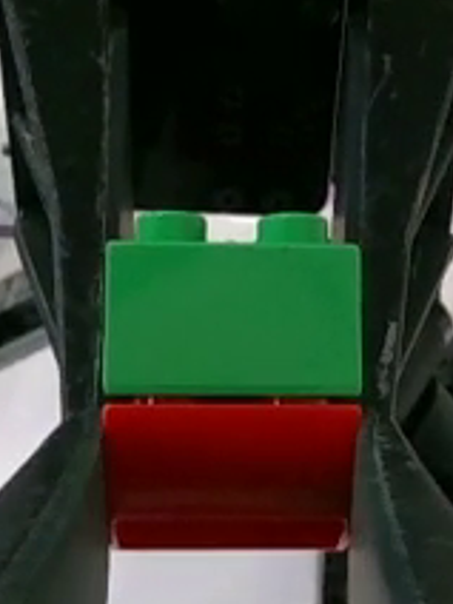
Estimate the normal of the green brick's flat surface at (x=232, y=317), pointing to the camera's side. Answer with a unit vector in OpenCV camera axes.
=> x=-0.01, y=-0.18, z=-0.98
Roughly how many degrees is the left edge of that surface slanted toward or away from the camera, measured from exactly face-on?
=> 0°
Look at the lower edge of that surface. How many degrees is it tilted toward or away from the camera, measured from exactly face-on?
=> 9° toward
